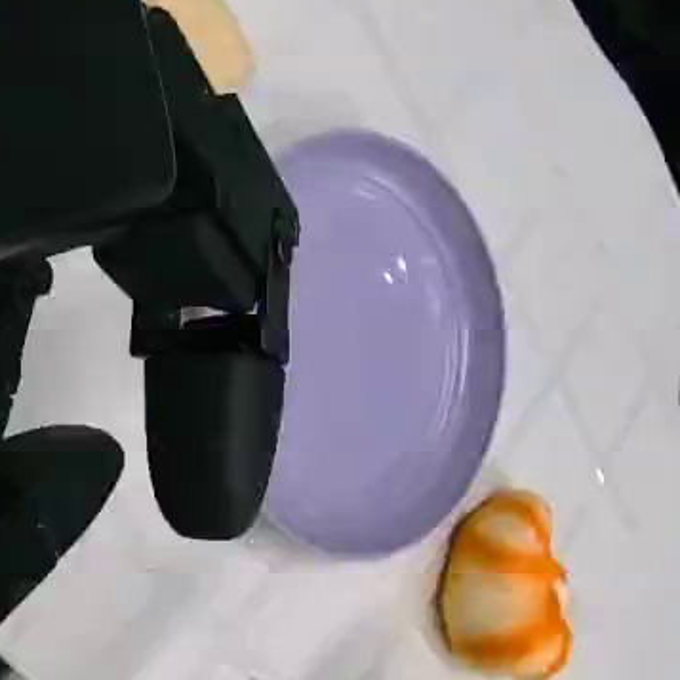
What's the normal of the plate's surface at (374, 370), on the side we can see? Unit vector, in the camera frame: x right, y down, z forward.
(0.67, -0.05, -0.74)
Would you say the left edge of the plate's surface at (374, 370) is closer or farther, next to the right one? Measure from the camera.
Closer.
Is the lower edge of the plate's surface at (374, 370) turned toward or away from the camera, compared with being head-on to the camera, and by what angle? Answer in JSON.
{"direction": "toward", "degrees": 1}
